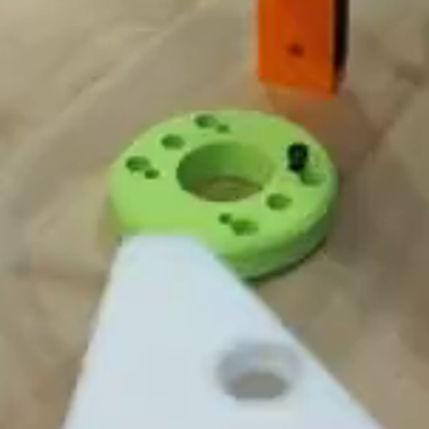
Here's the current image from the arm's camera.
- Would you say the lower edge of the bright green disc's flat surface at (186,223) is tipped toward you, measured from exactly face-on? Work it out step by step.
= Normal (right, down, forward): x=-0.04, y=-0.75, z=-0.66
Result: Yes.
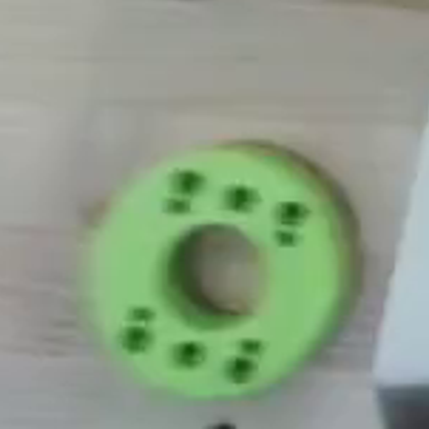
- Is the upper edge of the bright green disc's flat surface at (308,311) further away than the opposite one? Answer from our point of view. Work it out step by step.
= Normal (right, down, forward): x=-0.36, y=0.20, z=-0.91
Result: No.
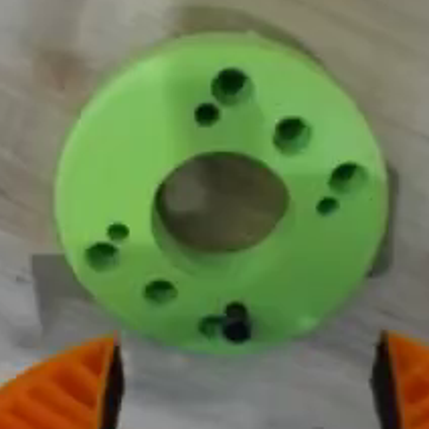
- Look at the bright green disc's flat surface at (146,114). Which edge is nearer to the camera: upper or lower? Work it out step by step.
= Normal (right, down, forward): x=0.00, y=0.40, z=-0.92
Result: The upper edge.
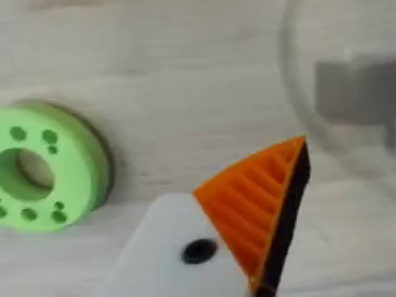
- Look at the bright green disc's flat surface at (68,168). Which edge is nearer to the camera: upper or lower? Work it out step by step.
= Normal (right, down, forward): x=-0.37, y=0.33, z=-0.87
Result: The upper edge.
